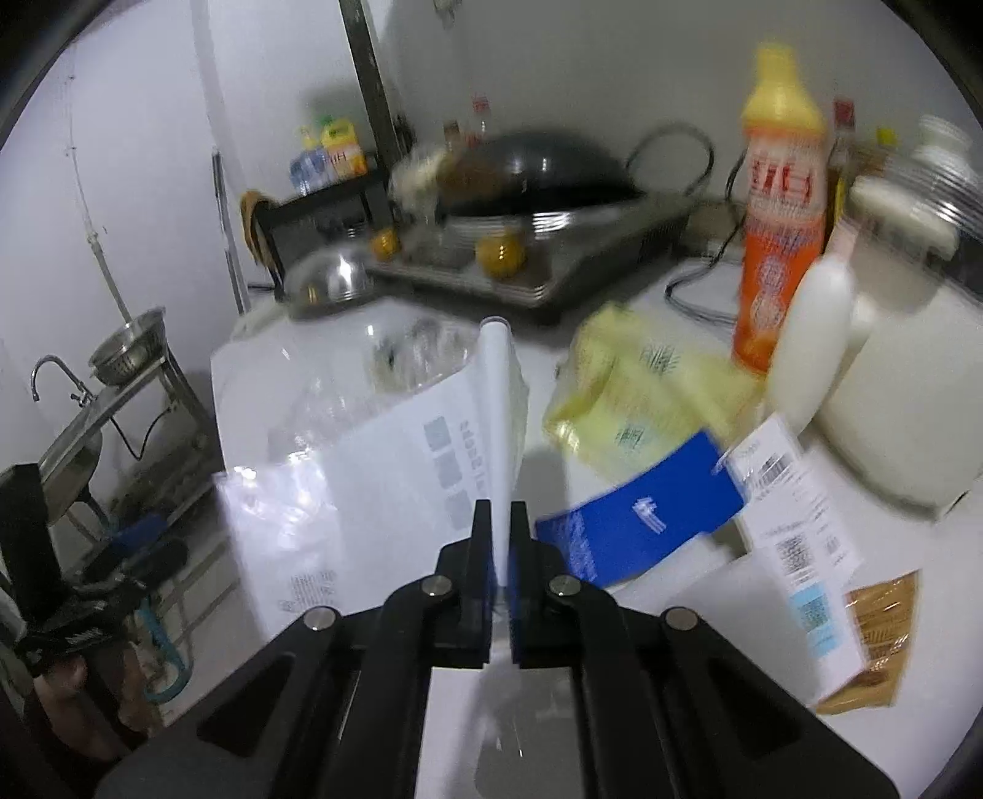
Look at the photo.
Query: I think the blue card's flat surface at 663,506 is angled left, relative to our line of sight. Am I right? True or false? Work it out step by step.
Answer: Normal (right, down, forward): (-0.63, -0.45, -0.63)
Result: True.
